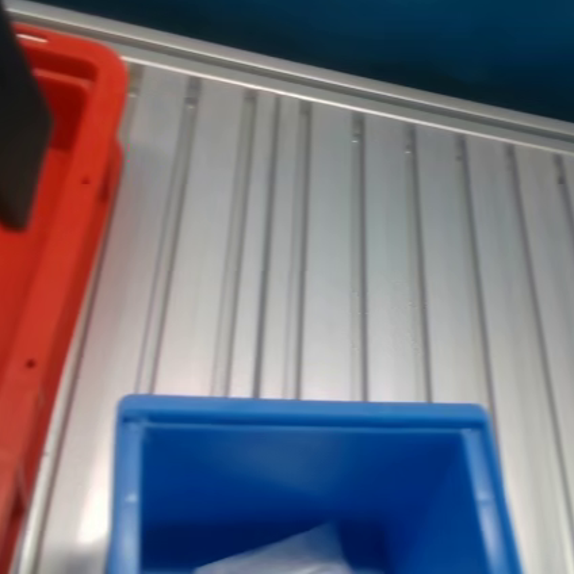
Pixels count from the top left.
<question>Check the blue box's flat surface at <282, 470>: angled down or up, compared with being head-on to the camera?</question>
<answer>down</answer>
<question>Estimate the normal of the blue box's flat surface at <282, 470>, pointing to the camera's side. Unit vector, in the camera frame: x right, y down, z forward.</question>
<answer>[0.06, 0.82, -0.56]</answer>
